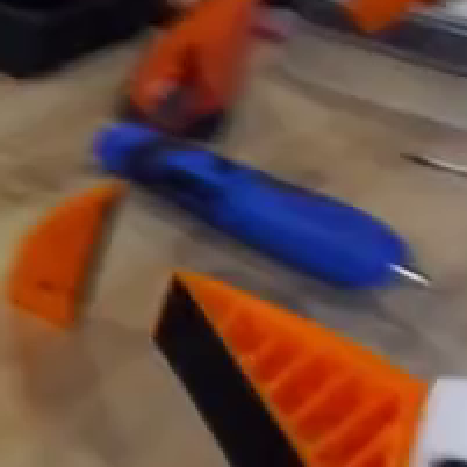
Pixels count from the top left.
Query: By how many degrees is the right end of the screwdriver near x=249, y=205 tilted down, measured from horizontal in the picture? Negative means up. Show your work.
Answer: Ends: right x=426, y=287; left x=97, y=136
Result: 25
